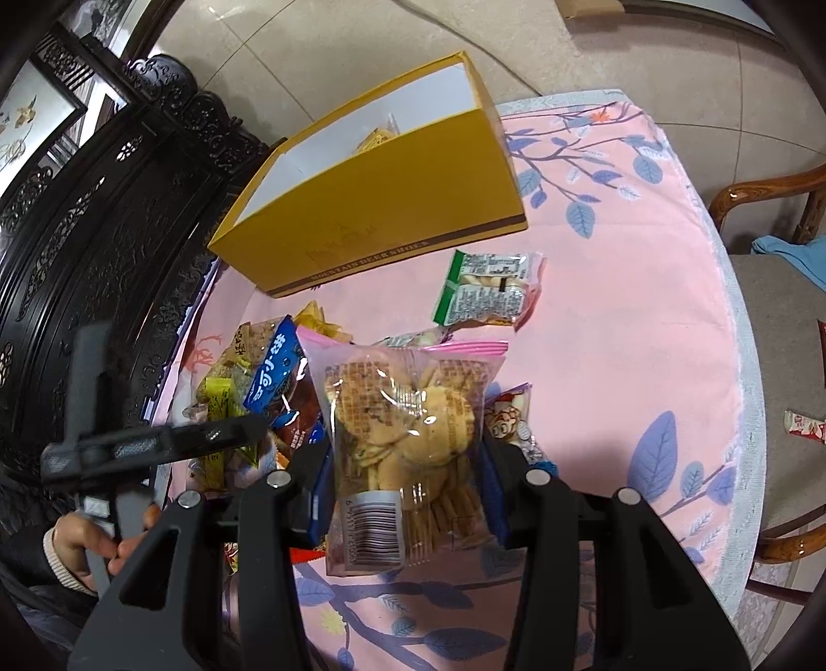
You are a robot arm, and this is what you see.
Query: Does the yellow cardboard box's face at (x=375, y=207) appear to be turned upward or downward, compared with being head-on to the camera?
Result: down
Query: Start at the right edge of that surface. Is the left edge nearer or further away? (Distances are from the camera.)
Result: further away
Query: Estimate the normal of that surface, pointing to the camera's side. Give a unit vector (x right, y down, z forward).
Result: [-0.10, 0.89, -0.44]
